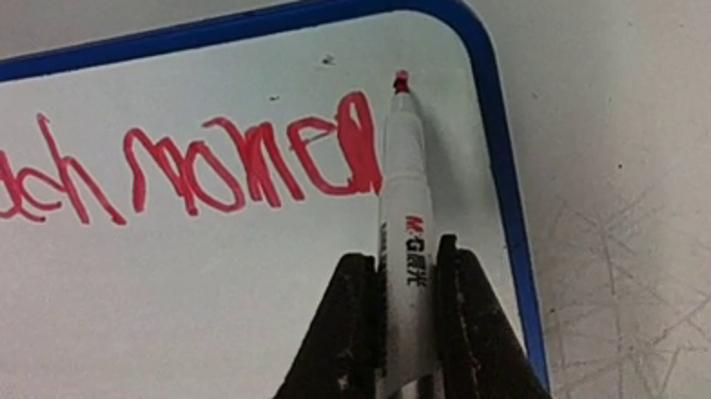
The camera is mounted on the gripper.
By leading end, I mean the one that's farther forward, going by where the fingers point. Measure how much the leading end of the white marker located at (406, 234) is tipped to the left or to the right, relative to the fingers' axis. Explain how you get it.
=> Ends: upper (402, 71); lower (410, 398)
Axis, lower to upper (right, down, forward): x=0.06, y=-0.60, z=0.80
Fingers: x=0.06, y=-0.74, z=0.67
Result: 1° to the left
